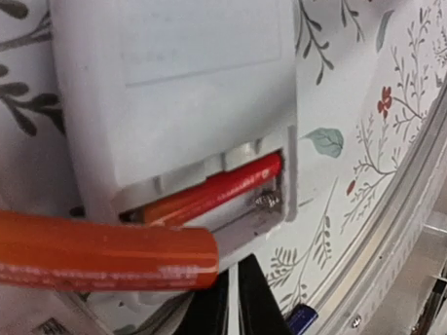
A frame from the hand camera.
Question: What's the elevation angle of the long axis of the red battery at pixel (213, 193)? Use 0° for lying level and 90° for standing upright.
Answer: 1 degree

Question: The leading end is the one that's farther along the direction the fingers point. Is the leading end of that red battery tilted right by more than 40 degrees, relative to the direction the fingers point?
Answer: Yes

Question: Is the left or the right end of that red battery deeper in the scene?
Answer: Right

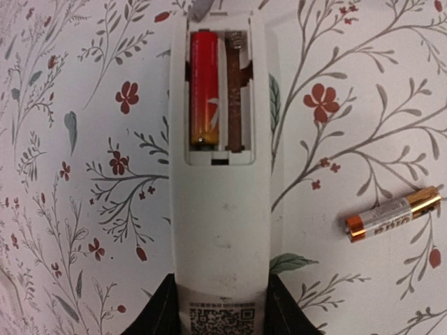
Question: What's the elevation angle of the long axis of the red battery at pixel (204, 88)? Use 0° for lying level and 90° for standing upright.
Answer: 1 degree

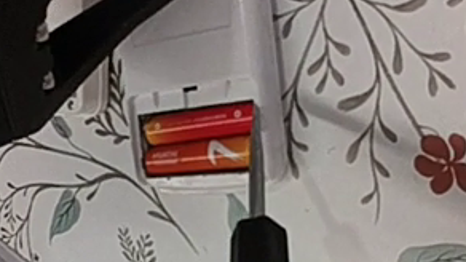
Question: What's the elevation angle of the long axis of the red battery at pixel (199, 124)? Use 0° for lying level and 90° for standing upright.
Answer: 5 degrees

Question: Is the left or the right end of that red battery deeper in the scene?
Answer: Left

